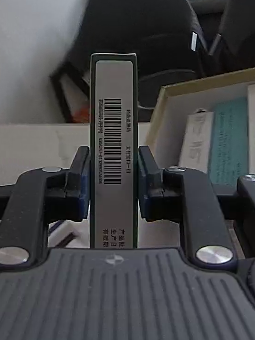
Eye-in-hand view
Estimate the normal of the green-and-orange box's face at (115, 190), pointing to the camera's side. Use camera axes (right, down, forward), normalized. x=0.04, y=0.03, z=-1.00
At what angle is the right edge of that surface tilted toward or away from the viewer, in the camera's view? 0°
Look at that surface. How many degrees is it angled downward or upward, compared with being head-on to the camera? 5° downward
